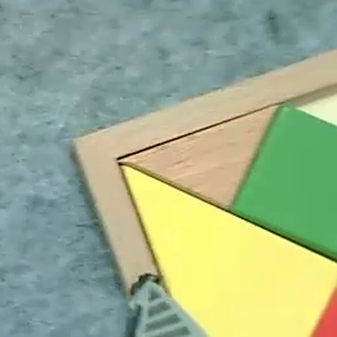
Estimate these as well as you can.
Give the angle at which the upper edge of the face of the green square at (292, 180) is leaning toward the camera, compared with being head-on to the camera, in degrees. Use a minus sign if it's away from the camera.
-2
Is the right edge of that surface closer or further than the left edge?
further
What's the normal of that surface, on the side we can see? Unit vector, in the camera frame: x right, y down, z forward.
x=0.22, y=-0.06, z=-0.97
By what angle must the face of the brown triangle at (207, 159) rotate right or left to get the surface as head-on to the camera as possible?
turn it left by 17 degrees
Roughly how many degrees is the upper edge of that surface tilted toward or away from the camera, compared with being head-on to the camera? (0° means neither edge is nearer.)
away by 5 degrees
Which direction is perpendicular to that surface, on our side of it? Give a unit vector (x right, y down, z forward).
x=0.24, y=-0.07, z=-0.97
